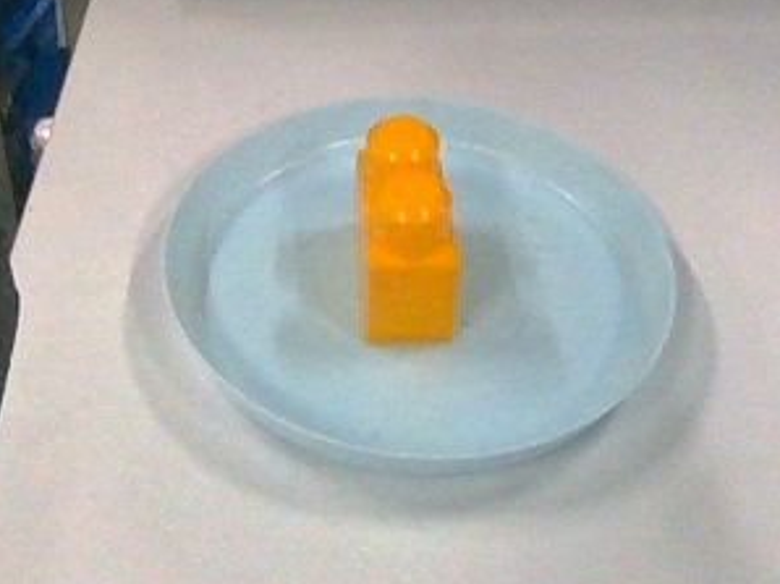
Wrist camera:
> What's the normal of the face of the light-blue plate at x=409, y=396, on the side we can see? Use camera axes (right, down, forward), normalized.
(0.04, -0.70, -0.71)
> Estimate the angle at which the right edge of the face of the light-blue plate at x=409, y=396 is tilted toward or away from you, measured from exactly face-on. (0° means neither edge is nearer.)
4° away.
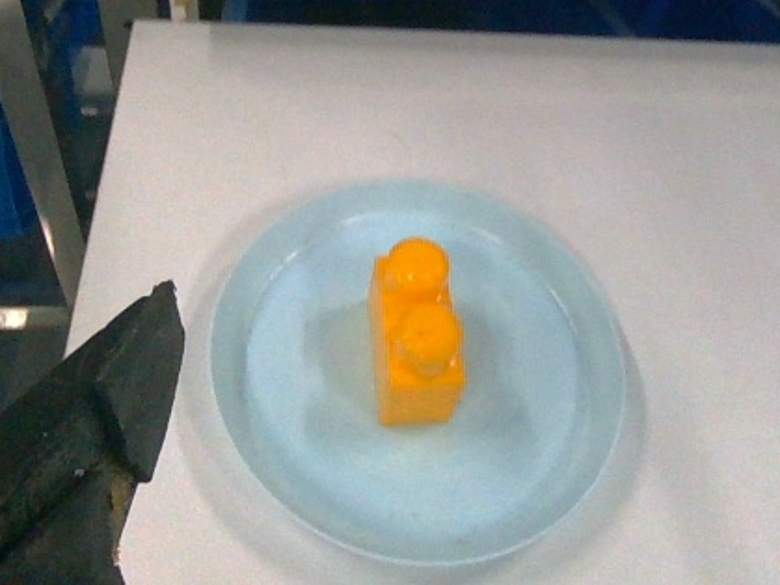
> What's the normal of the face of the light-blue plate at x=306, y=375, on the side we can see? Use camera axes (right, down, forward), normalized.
(0.12, -0.55, -0.83)
